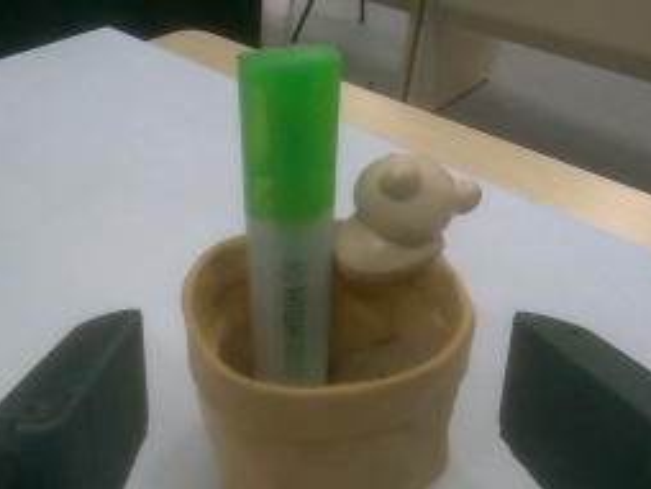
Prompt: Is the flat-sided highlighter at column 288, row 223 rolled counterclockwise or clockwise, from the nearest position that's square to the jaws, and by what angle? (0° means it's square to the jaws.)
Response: 2° counterclockwise

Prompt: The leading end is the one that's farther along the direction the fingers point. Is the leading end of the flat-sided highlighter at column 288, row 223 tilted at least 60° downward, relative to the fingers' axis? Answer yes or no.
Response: yes

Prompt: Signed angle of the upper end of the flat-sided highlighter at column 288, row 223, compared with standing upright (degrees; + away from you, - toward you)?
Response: 8

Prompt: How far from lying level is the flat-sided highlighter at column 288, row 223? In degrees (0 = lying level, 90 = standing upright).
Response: 82°

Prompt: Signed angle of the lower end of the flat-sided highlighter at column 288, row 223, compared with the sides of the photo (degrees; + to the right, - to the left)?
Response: 0

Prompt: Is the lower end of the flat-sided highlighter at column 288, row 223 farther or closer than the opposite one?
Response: farther

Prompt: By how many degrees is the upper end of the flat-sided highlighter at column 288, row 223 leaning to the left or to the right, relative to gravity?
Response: 3° to the left

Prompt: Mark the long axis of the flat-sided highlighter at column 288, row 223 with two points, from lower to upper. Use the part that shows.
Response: column 288, row 385 and column 287, row 47

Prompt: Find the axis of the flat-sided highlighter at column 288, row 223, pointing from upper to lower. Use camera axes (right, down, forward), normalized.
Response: (-0.03, 0.85, 0.53)

